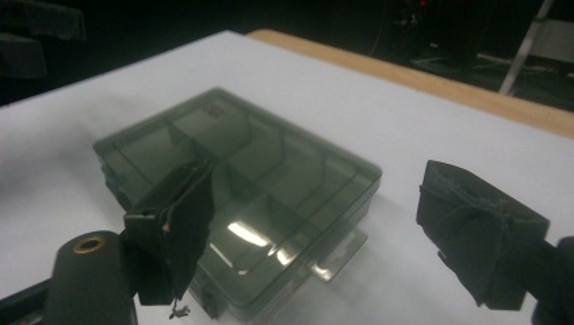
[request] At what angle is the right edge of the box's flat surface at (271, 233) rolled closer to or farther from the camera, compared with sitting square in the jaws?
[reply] 1° closer
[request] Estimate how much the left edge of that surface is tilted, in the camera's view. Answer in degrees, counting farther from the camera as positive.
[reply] 3
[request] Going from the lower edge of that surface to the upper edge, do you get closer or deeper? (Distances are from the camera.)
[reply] Deeper
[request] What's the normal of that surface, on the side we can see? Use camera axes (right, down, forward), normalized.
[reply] (-0.01, -0.76, -0.65)
